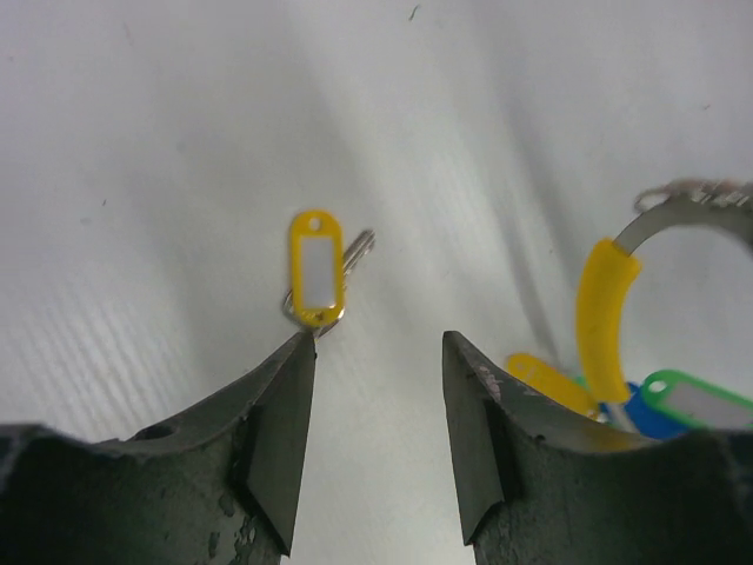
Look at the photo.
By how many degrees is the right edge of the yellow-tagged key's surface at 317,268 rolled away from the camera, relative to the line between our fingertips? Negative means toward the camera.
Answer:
23
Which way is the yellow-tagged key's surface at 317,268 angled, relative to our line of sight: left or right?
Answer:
right
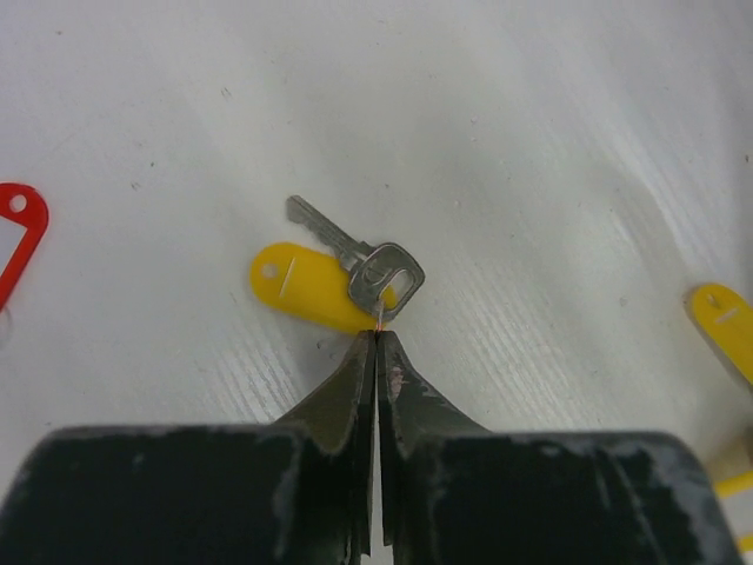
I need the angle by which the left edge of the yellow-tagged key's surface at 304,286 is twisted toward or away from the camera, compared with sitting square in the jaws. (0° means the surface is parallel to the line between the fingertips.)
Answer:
toward the camera by 3 degrees
